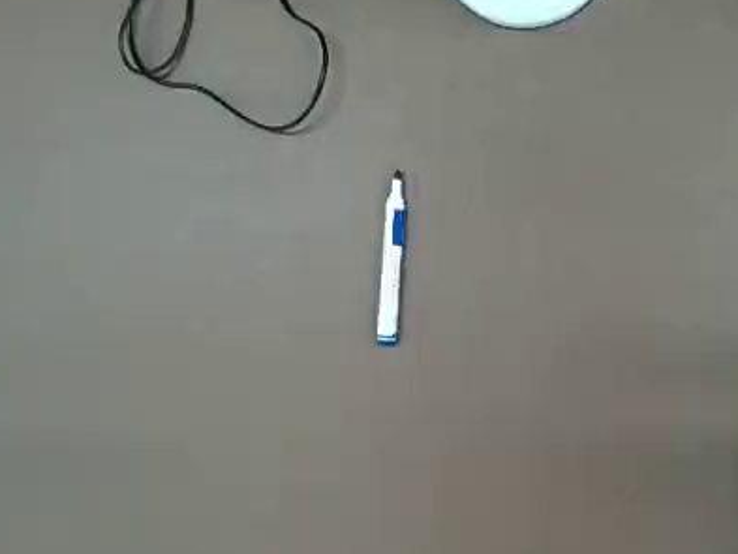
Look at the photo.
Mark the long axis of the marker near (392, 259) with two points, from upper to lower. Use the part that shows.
(398, 171) and (386, 344)

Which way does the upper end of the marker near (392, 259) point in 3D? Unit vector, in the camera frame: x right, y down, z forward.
x=0.07, y=-1.00, z=-0.02

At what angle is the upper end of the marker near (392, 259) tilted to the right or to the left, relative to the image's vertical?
to the right by 4°

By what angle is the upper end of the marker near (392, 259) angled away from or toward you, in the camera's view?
0°

